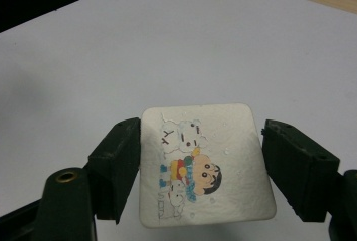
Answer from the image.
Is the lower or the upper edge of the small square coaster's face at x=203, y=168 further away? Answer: the upper edge
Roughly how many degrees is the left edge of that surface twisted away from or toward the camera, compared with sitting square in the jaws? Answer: 0 degrees
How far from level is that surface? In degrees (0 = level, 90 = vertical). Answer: 11 degrees
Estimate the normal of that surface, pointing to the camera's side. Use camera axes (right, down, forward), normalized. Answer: (-0.01, -0.44, -0.90)
